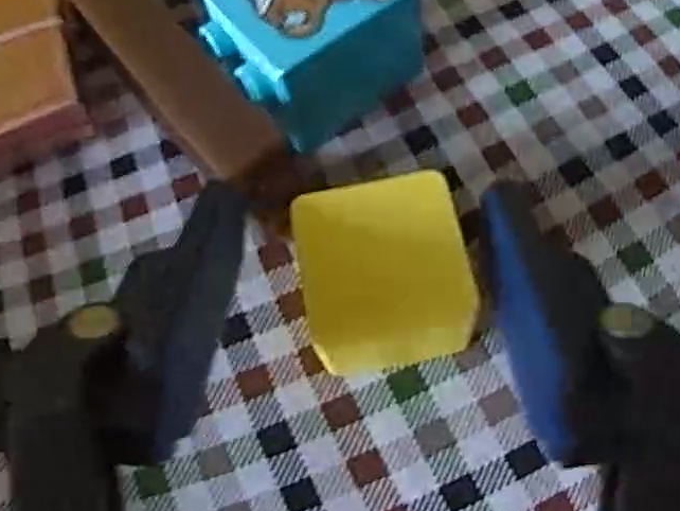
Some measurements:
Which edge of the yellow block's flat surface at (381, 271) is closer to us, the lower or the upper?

lower

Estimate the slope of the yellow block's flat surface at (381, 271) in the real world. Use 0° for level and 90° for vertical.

2°

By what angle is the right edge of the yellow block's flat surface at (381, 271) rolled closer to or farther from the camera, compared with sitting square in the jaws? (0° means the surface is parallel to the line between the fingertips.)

closer by 4°

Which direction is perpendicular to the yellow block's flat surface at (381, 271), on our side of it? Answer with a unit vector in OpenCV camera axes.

[-0.07, -0.34, -0.94]

